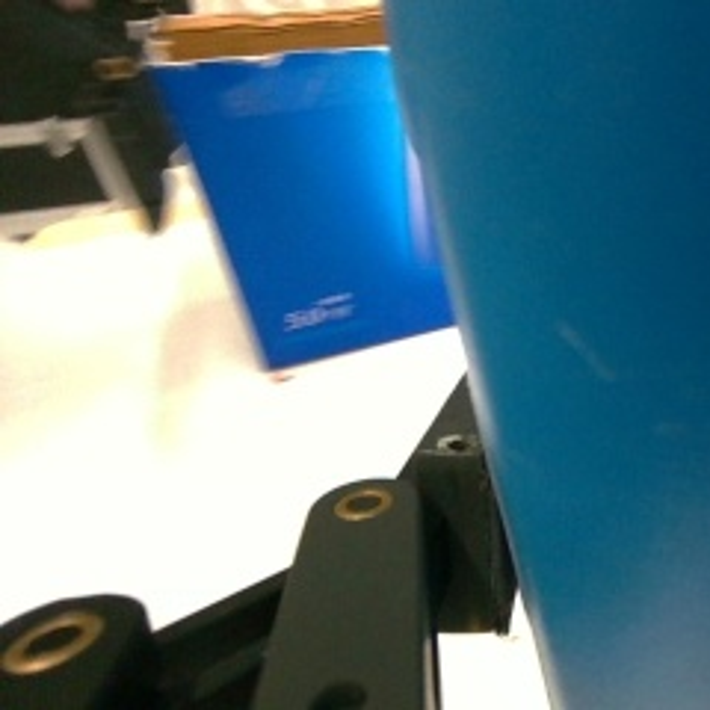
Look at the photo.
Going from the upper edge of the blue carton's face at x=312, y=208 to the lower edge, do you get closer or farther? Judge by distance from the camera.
farther

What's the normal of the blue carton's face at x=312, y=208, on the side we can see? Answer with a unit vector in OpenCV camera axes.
(0.15, 0.57, -0.80)

